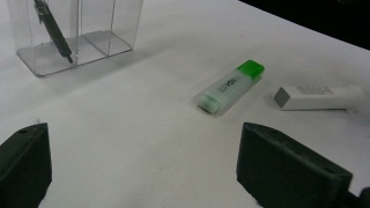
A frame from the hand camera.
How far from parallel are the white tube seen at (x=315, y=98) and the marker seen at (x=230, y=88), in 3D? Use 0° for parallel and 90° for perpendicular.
39°.
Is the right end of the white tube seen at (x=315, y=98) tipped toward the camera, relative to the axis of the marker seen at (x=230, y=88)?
Yes.
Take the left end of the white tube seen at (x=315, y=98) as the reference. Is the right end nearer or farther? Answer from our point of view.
Farther.
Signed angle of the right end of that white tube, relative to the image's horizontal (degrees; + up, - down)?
1
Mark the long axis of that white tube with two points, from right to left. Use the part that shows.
(x=364, y=97) and (x=274, y=98)
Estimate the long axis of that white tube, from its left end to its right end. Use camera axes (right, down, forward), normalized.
(0.93, -0.01, 0.36)
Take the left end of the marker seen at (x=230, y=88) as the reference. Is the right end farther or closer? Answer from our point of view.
Farther.
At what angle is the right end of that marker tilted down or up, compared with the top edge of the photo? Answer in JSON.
{"direction": "up", "degrees": 39}
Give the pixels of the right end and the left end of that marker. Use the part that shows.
(x=260, y=63) and (x=203, y=110)
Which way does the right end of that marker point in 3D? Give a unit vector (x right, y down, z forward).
(0.55, -0.40, 0.74)
